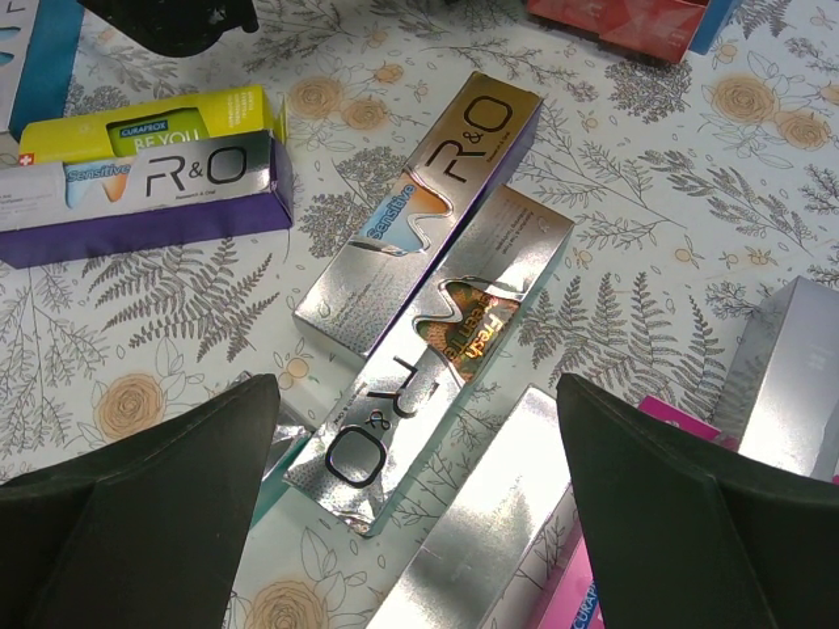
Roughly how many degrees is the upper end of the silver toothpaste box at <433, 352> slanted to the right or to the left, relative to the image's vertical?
34° to the right
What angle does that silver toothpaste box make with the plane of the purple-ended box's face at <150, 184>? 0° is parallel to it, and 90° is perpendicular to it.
2°
